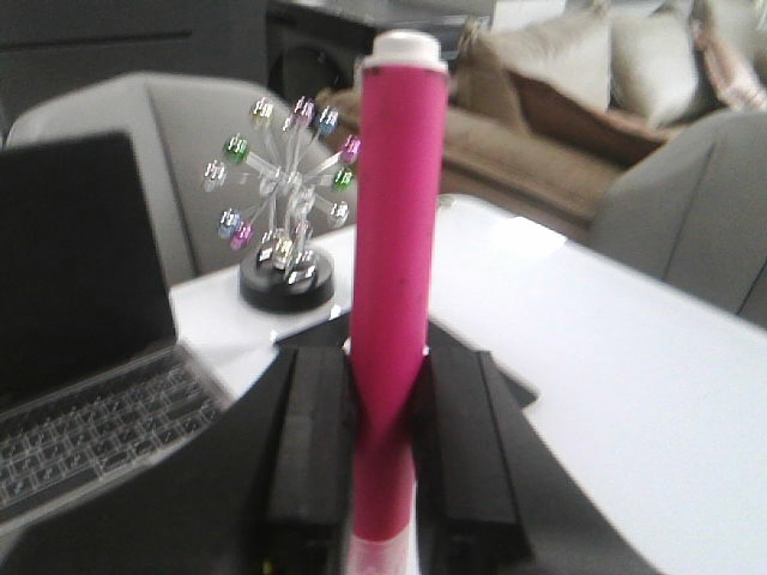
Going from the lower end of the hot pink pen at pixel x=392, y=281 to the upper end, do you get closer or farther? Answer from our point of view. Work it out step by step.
Ends: upper x=409, y=30; lower x=374, y=541
Axis, lower to upper (right, down, forward): (0.06, -0.94, -0.34)
Result: closer

